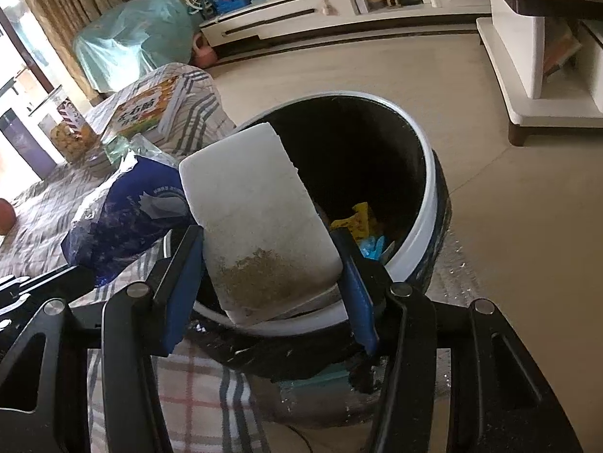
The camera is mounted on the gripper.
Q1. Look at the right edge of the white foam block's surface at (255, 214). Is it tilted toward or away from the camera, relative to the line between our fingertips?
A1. Toward.

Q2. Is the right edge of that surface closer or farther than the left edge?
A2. Closer.

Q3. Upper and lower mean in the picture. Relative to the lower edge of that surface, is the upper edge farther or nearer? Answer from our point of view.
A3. Farther.

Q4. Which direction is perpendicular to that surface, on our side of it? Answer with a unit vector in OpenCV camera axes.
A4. (-0.14, -0.31, -0.94)

